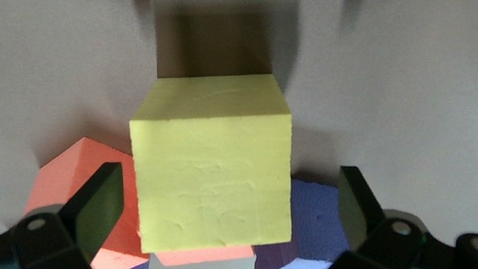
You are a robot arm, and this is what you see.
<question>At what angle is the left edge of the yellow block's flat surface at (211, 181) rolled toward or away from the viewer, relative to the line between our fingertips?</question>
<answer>toward by 4°</answer>
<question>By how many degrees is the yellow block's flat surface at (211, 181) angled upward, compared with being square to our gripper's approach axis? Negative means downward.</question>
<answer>-5</answer>
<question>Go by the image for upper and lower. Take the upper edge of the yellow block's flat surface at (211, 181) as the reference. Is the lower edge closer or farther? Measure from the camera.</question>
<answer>farther</answer>
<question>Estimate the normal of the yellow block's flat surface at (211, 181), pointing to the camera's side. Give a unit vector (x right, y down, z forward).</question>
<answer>(0.04, 0.41, -0.91)</answer>
